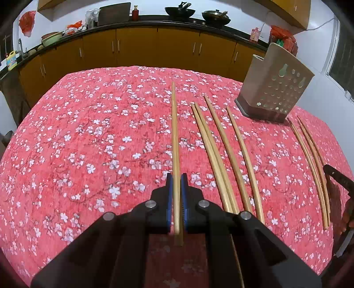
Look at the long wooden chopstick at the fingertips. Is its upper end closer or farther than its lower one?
farther
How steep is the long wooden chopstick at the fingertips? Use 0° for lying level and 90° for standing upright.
3°
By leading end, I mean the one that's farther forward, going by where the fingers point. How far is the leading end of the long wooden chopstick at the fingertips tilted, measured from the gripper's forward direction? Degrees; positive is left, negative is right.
2
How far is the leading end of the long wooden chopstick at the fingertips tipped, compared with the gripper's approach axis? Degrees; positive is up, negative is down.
33
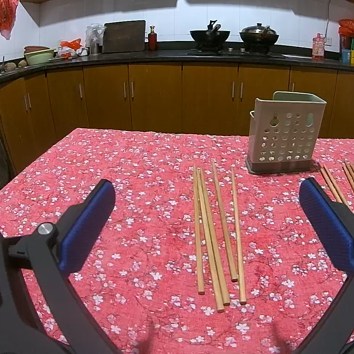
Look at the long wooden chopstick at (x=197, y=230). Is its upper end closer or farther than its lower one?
farther
